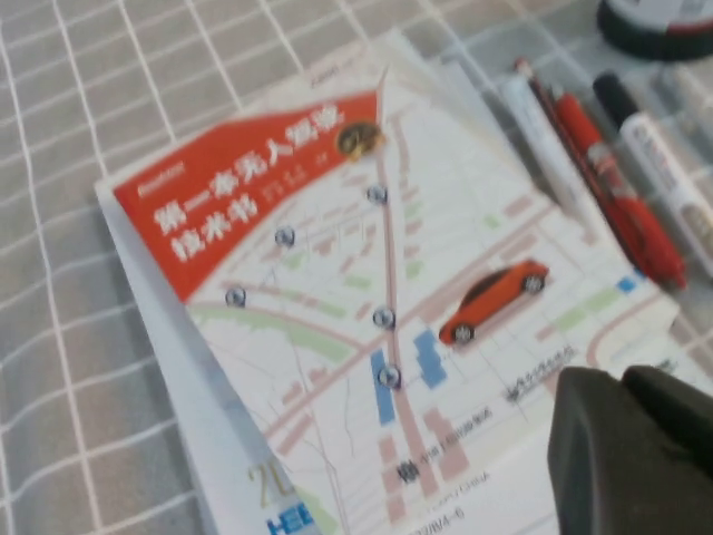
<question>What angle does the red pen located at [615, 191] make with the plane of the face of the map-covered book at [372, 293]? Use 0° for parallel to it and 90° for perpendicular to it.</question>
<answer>1 degree</answer>
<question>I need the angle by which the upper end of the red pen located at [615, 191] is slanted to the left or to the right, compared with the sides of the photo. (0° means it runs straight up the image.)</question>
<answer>29 degrees to the left</answer>
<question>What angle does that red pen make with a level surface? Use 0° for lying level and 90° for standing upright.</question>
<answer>1 degree</answer>
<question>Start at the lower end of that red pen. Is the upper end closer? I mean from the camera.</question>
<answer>No</answer>
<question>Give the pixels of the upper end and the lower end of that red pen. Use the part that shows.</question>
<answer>[560, 92] and [671, 293]</answer>
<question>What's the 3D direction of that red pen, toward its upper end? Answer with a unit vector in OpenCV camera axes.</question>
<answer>(-0.23, -0.83, 0.51)</answer>
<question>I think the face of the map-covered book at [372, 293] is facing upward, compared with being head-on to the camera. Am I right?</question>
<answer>Yes</answer>
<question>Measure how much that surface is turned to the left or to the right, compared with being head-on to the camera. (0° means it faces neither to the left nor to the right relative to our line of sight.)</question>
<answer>11 degrees to the left</answer>
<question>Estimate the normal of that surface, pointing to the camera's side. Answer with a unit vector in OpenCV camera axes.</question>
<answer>(-0.20, -0.49, -0.85)</answer>
